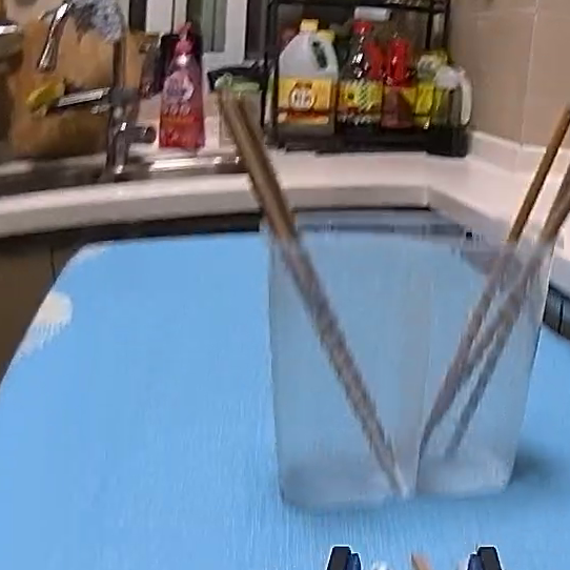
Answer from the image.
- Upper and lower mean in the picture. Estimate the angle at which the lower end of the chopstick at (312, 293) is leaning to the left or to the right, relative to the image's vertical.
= 24° right
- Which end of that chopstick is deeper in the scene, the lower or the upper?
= Lower
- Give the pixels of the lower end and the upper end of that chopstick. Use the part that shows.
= (401, 493) and (227, 94)
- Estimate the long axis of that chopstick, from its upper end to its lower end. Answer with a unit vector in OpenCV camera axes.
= x=0.40, y=0.88, z=0.27
